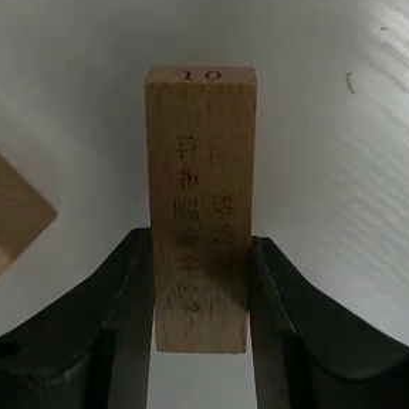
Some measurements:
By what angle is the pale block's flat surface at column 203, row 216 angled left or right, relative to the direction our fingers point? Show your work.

Normal (right, down, forward): (-0.11, 0.44, -0.89)
Fingers: (0.00, -0.79, 0.61)
Result: left by 7°

